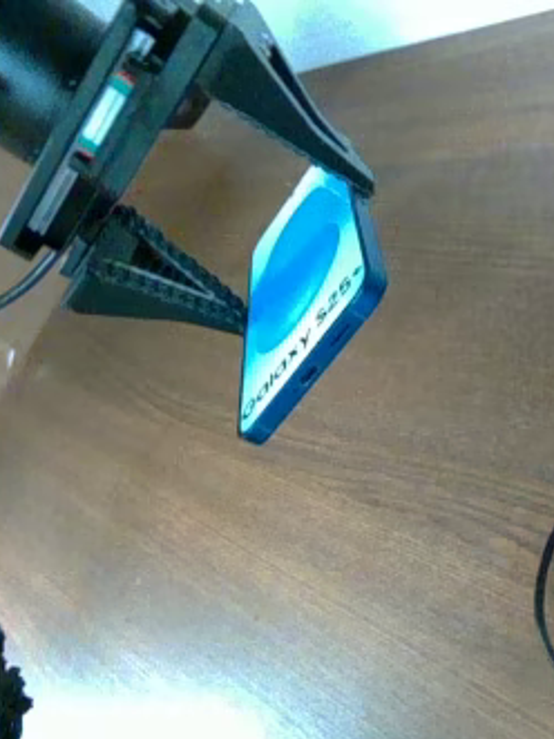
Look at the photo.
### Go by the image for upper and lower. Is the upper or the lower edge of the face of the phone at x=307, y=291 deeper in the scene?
the upper edge

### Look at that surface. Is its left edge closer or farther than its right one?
farther

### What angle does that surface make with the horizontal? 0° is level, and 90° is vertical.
19°

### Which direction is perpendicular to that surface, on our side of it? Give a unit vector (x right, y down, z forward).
[-0.83, -0.47, -0.29]

